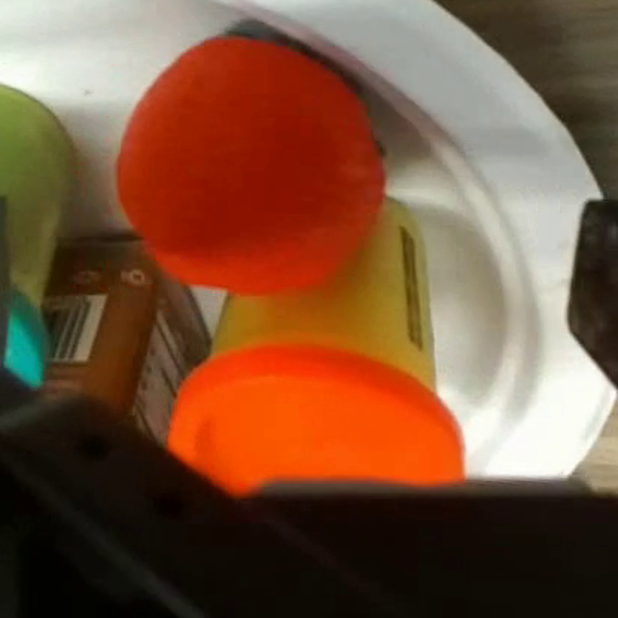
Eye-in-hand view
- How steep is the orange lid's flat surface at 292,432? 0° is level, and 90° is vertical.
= 17°
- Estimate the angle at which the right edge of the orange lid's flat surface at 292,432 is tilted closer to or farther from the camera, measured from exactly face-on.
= 13° closer
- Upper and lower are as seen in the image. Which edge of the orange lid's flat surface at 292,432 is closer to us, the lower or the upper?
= Upper
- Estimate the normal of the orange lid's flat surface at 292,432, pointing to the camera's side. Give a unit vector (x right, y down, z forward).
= (-0.16, 0.53, -0.84)
